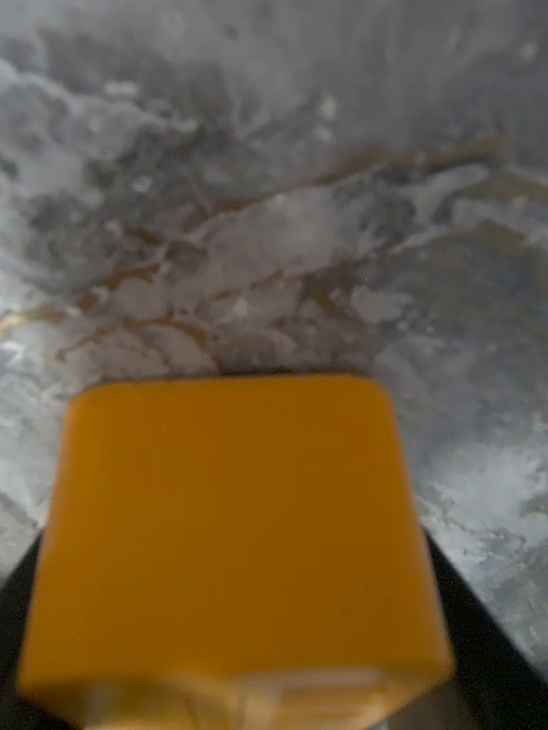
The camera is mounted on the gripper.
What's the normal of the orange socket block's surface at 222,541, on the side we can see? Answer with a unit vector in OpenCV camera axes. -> [0.09, -0.38, -0.92]
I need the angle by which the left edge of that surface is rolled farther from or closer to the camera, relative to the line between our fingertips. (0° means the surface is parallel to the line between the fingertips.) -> Closer to the camera by 2 deg
